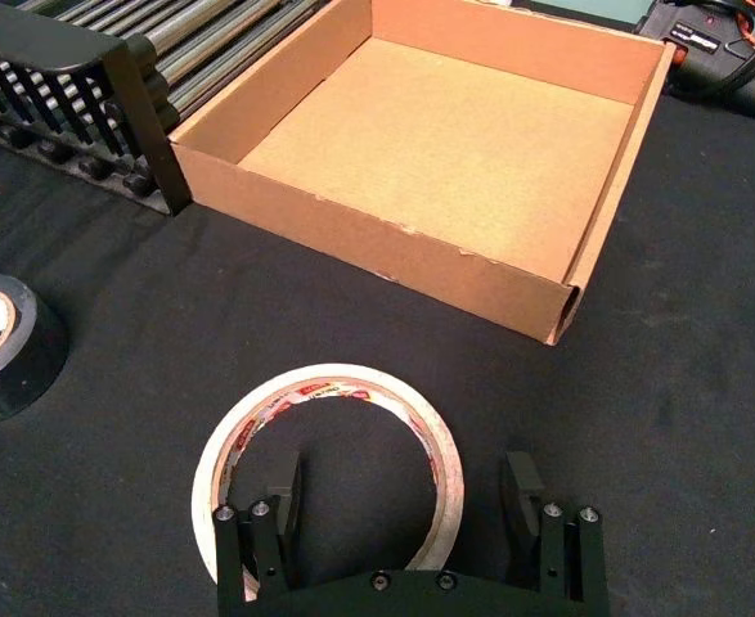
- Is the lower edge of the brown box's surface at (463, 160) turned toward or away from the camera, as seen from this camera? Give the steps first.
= Normal (right, down, forward): x=-0.03, y=-0.58, z=-0.81
Result: Toward
